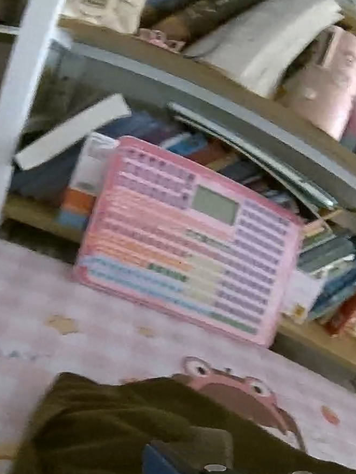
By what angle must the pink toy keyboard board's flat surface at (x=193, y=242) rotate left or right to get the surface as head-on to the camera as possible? turn it 22° left
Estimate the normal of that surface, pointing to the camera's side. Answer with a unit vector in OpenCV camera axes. [0.35, -0.09, -0.93]
